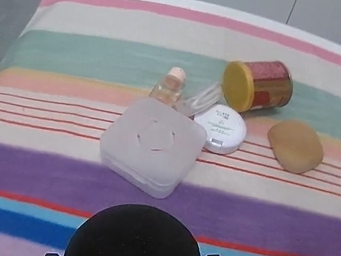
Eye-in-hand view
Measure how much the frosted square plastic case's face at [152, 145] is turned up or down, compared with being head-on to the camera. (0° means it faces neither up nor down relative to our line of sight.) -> up by 33°
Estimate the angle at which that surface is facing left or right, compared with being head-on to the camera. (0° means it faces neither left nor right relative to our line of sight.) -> right by 7°
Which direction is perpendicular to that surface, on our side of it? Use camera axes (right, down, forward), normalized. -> [0.15, -0.59, -0.80]
